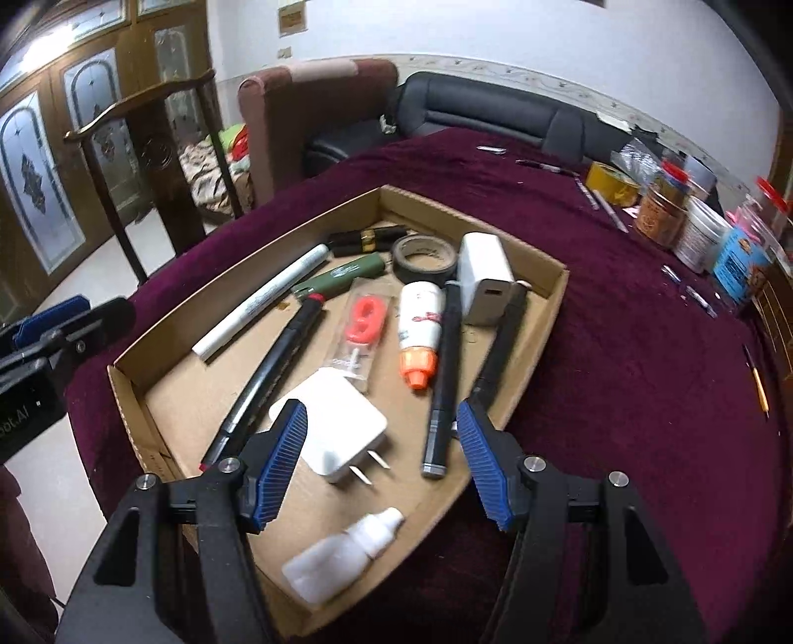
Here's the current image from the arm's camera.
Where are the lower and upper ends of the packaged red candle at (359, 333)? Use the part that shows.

(343, 387) and (375, 280)

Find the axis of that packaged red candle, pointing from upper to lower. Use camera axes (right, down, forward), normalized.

[-0.17, 0.78, -0.60]

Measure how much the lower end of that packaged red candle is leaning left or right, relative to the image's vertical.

Left by 17°.

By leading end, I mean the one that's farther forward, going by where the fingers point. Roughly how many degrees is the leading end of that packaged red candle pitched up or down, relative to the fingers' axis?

Up by 39°.

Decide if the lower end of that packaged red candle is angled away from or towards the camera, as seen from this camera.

Towards.

